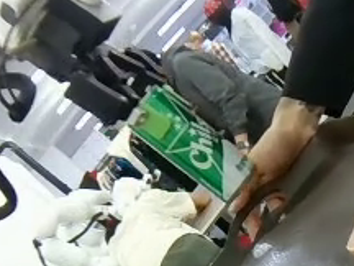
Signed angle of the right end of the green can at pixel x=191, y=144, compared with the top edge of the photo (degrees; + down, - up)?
39
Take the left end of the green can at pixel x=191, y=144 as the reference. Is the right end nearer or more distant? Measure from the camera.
more distant
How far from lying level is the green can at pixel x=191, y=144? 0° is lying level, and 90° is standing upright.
80 degrees
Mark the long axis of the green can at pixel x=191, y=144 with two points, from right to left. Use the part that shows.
x=242, y=186 and x=139, y=102
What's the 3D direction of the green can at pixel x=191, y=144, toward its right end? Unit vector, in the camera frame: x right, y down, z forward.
[0.76, 0.62, 0.19]
